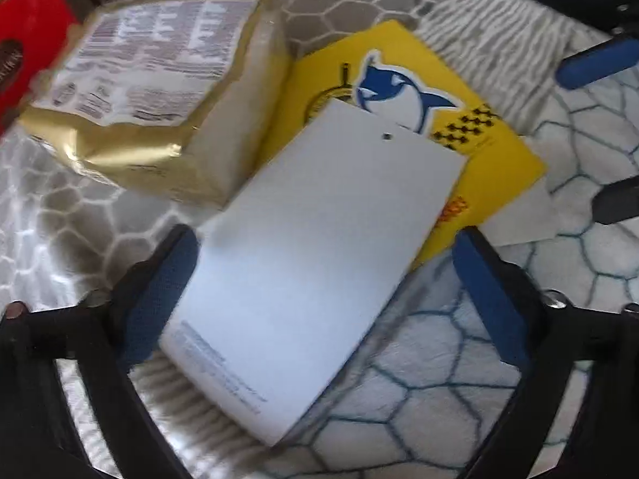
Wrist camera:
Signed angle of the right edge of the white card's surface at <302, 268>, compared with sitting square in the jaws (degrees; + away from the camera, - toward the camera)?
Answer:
-7
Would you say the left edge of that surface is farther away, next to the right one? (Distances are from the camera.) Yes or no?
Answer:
Yes
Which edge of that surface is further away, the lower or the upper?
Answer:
The upper edge
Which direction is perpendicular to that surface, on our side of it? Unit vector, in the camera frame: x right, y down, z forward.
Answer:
(-0.12, -0.29, -0.95)
